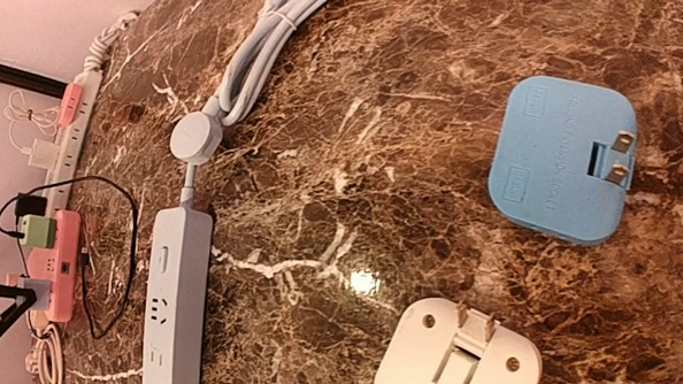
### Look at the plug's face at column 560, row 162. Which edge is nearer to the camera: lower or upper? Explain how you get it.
Normal (right, down, forward): (-0.55, -0.24, -0.80)
Result: The lower edge

